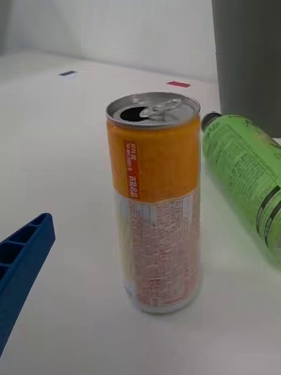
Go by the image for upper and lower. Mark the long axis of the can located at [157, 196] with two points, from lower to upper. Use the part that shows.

[162, 313] and [153, 92]

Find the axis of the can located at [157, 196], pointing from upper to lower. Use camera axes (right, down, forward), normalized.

[0.06, 0.84, 0.53]

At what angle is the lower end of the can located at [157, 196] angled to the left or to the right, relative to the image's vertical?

2° right

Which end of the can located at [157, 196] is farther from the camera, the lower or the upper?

lower

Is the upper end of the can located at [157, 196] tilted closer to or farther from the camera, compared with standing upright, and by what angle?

1° farther

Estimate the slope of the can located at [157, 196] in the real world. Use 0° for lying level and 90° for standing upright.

89°

